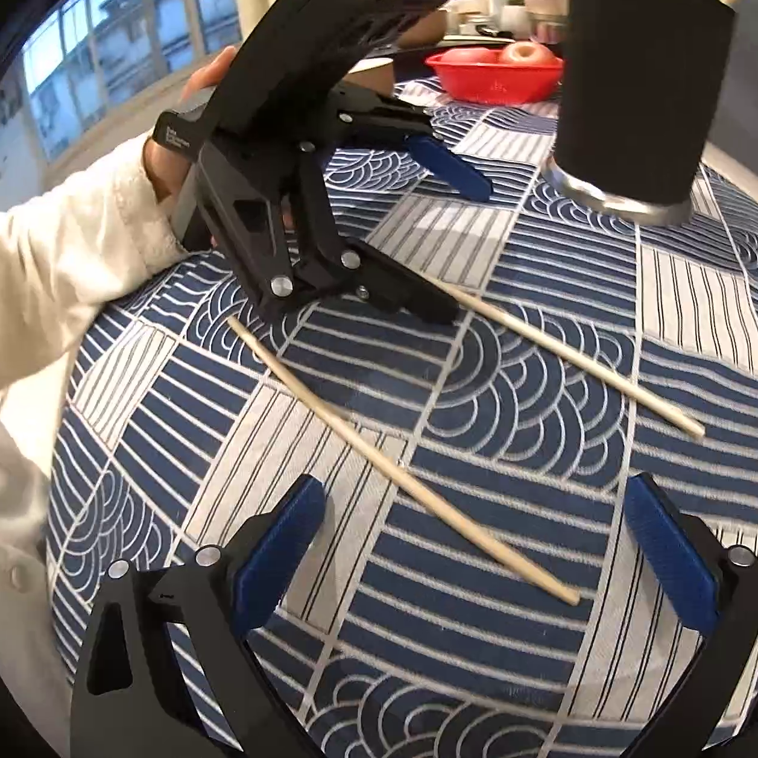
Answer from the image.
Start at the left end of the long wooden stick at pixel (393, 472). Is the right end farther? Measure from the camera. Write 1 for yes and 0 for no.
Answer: 0
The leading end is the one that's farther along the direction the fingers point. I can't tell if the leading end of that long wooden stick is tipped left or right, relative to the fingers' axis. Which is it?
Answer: Left.
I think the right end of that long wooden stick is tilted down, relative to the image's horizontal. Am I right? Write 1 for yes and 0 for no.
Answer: 1
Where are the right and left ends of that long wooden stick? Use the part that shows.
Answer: (579, 601) and (228, 317)
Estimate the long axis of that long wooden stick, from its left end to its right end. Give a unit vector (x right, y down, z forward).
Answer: (0.69, 0.50, -0.52)
